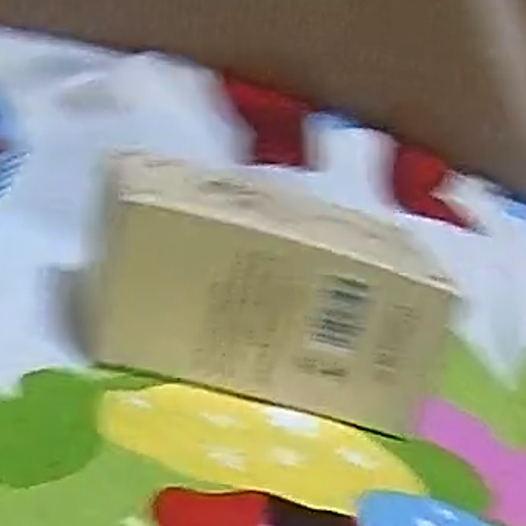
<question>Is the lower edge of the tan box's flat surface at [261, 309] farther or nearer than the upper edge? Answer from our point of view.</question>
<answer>farther</answer>
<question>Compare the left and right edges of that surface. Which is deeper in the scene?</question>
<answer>right</answer>
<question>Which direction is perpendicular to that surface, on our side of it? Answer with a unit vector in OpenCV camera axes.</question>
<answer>x=0.18, y=0.36, z=-0.92</answer>
